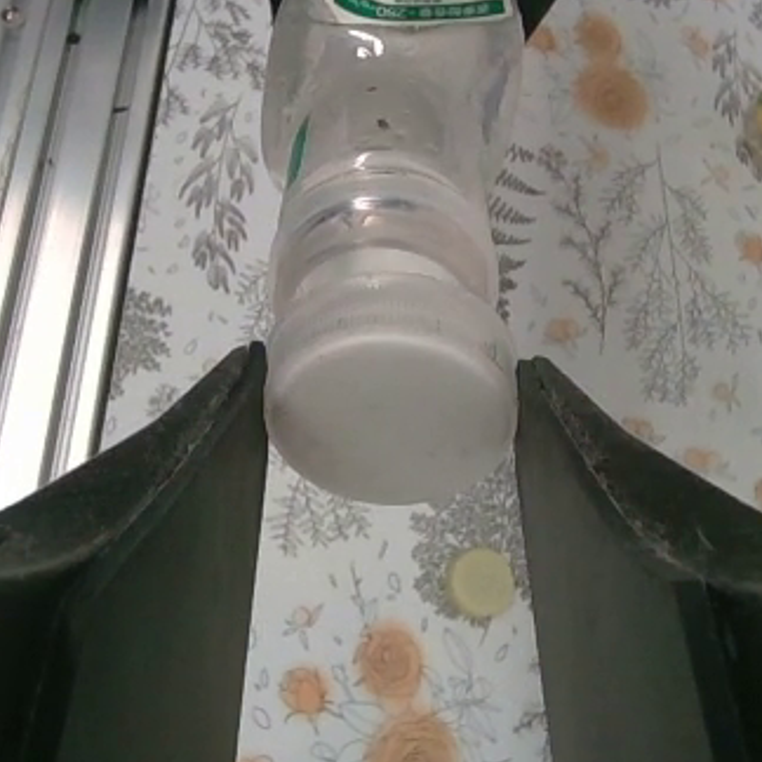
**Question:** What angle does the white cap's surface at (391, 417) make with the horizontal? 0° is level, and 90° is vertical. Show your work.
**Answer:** Normal (right, down, forward): [0.03, 0.69, -0.73]
Up: [0.19, -0.26, -0.95]
Result: 59 degrees

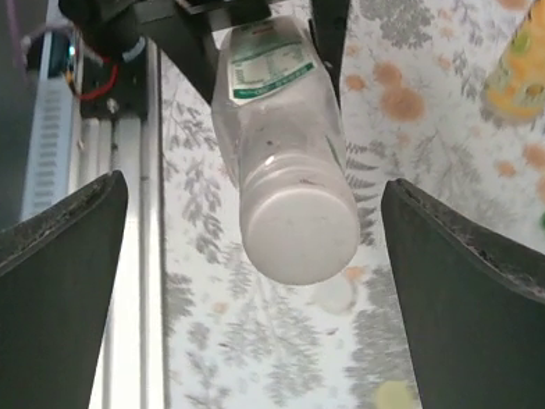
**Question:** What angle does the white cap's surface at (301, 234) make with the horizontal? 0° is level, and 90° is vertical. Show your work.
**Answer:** Normal (right, down, forward): [0.01, 0.49, -0.87]
Up: [0.02, -0.41, -0.91]
Result: 53 degrees

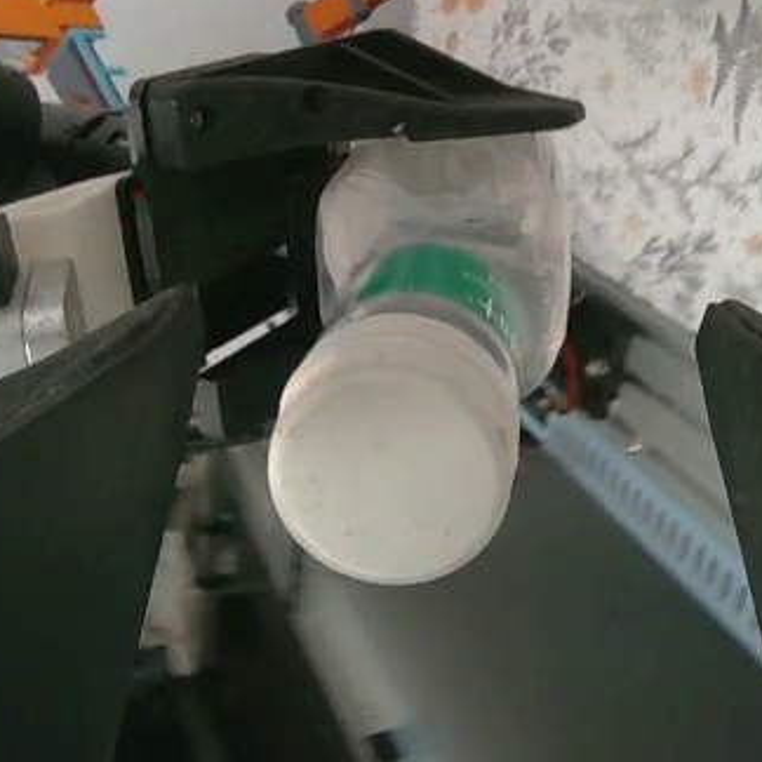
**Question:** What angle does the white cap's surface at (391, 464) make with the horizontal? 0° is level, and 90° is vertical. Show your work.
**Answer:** Normal (right, down, forward): [-0.16, 0.39, -0.91]
Up: [-0.91, 0.09, -0.41]
Result: 56 degrees

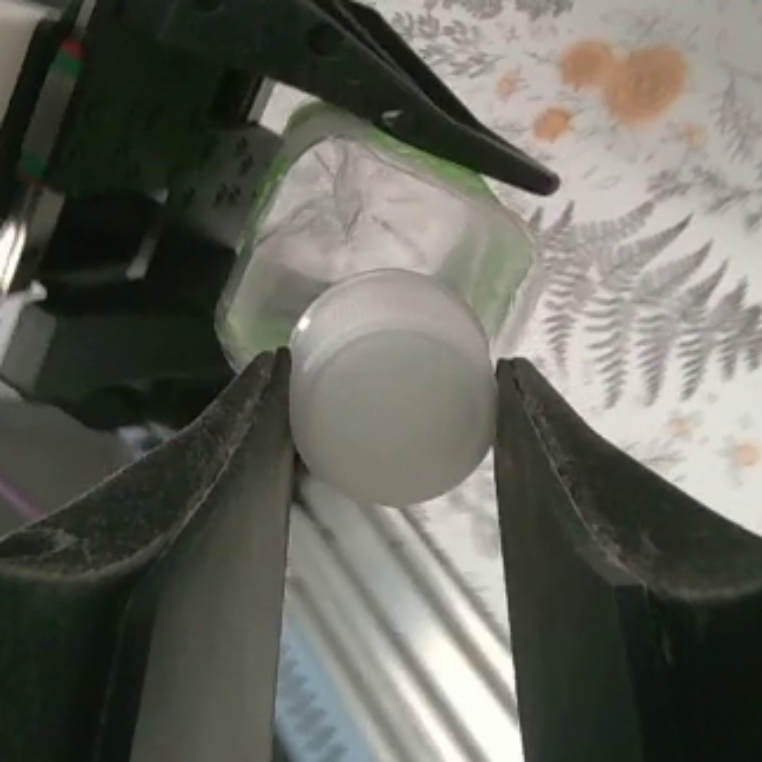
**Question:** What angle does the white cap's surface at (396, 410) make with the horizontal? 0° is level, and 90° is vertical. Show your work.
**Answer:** Normal (right, down, forward): [0.02, 0.33, -0.94]
Up: [-0.61, -0.23, -0.76]
Result: 51 degrees

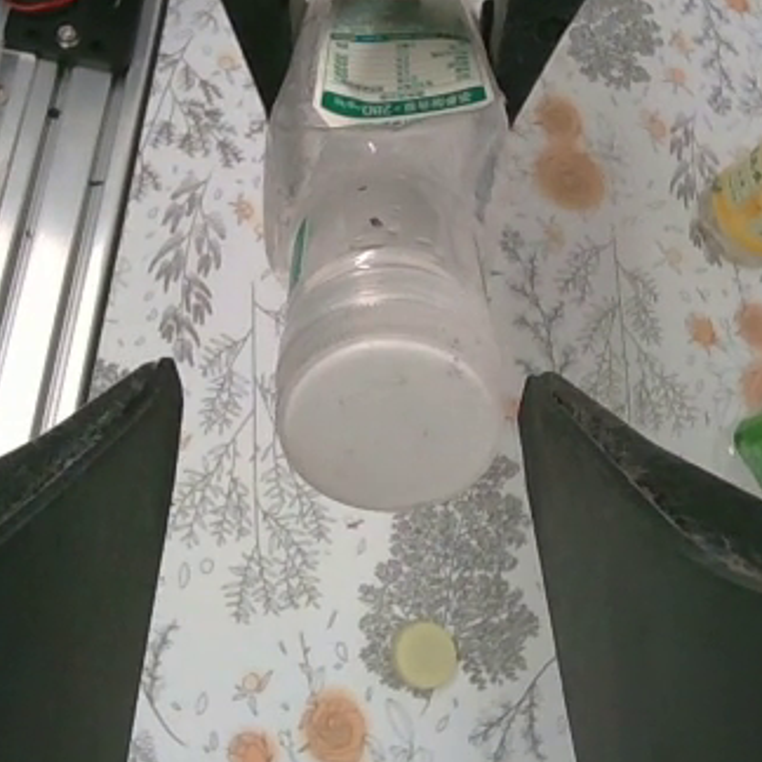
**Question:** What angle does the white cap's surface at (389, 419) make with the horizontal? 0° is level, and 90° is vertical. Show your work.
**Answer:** Normal (right, down, forward): [0.04, 0.58, -0.81]
Up: [0.23, -0.28, -0.93]
Result: 52 degrees

